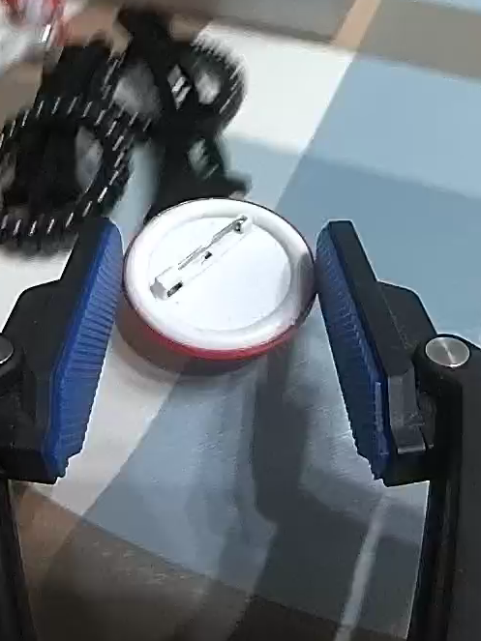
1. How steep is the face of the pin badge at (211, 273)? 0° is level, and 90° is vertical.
10°
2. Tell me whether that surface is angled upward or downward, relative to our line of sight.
upward
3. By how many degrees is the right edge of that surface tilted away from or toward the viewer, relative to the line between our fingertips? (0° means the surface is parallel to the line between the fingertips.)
away from the viewer by 5°
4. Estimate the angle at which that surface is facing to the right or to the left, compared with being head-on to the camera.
to the right by 5°
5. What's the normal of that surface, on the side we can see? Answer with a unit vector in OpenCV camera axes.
x=0.11, y=-0.44, z=-0.89
